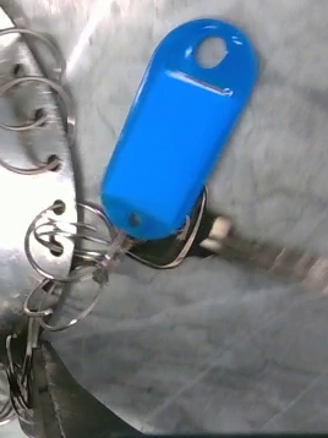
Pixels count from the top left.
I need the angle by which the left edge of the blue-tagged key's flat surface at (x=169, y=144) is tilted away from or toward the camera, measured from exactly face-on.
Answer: away by 6°
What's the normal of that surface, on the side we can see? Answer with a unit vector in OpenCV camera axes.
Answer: (-0.11, 0.26, -0.96)
